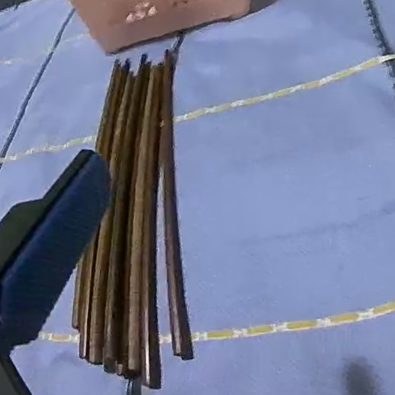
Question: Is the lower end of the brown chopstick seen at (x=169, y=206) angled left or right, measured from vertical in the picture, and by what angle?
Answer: Right by 3 degrees

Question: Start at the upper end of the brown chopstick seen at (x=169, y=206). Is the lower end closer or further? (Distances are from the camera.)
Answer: Closer

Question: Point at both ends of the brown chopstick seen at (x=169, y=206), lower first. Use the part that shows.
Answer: (x=183, y=359) and (x=166, y=51)

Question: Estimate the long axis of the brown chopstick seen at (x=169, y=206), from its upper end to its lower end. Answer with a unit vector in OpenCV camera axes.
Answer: (0.07, 0.81, -0.58)

